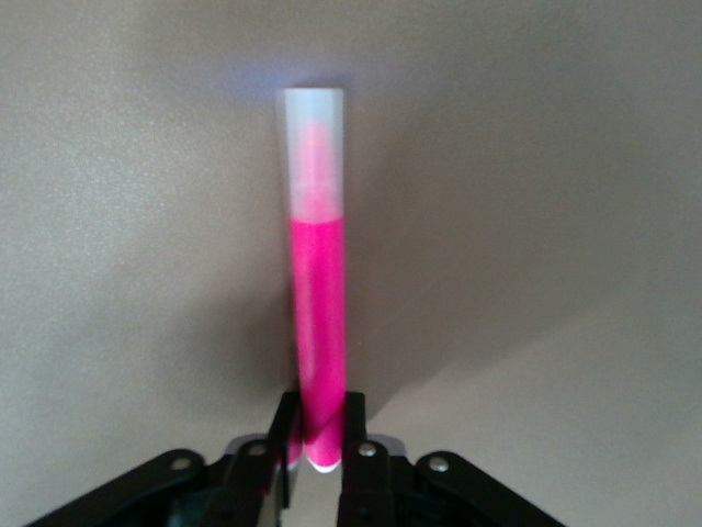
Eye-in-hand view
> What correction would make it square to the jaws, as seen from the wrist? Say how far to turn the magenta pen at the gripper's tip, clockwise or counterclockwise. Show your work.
Ends: lower x=325, y=471; upper x=309, y=88
Axis, upper to lower (right, down, forward): [0.01, 0.94, 0.33]
Fingers: [0.00, -0.11, 0.99]
Result: 0 deg
